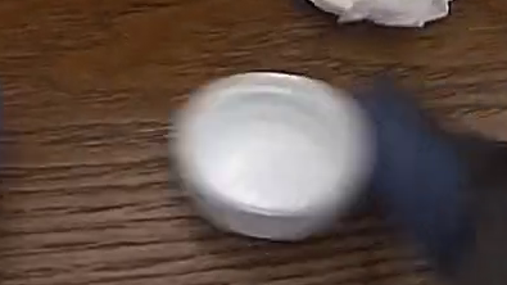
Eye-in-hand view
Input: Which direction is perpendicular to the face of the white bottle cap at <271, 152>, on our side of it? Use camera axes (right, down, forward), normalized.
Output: x=0.04, y=-0.57, z=-0.82
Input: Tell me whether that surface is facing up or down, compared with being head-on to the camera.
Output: up
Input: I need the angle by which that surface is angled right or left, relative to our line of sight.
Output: right by 4 deg
